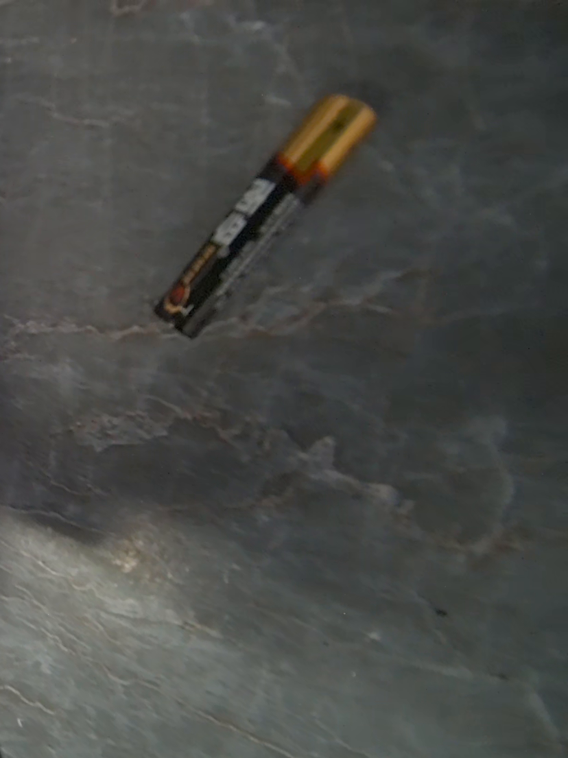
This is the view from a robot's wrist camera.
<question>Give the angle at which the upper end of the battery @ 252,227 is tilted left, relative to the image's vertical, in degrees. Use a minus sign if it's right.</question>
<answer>-39</answer>
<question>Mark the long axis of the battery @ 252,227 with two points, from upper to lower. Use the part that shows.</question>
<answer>356,99 and 171,325</answer>
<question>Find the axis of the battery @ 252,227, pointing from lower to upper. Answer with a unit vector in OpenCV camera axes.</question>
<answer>(0.63, -0.77, 0.06)</answer>
